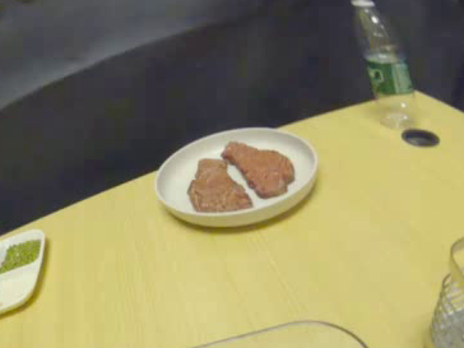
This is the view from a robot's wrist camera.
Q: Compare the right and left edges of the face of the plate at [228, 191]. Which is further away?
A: the left edge
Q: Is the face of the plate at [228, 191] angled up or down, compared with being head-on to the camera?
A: up
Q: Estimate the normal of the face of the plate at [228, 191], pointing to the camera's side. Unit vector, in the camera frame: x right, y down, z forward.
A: [-0.24, -0.80, -0.55]
